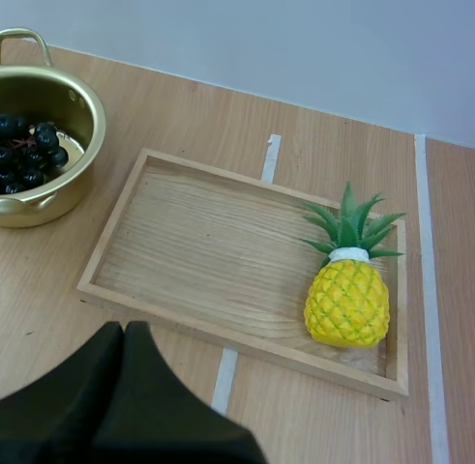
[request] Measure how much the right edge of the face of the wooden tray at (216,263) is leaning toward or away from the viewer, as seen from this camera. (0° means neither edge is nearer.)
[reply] away from the viewer by 10°
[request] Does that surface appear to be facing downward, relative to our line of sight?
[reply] no
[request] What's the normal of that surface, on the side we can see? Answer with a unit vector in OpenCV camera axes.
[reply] (0.20, -0.50, -0.84)
